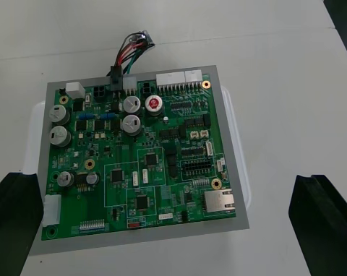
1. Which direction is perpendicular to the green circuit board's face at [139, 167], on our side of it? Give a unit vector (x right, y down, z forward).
x=-0.01, y=-0.18, z=-0.98
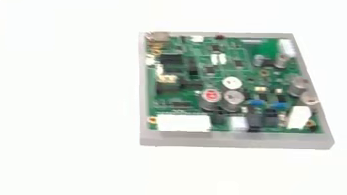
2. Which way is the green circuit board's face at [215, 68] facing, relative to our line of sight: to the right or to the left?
To the right.
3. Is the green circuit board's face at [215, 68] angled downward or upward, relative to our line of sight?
Upward.
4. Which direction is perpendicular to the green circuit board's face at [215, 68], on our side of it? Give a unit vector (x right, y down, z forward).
x=0.12, y=-0.65, z=-0.75
